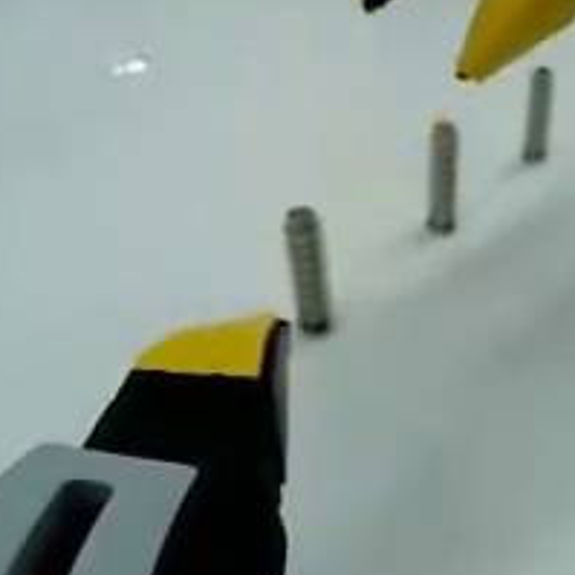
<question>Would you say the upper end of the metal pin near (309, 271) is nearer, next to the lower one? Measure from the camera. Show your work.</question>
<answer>Ends: upper (300, 208); lower (319, 334)
Axis, lower to upper (right, down, forward): [-0.12, -0.75, -0.65]
Result: yes</answer>
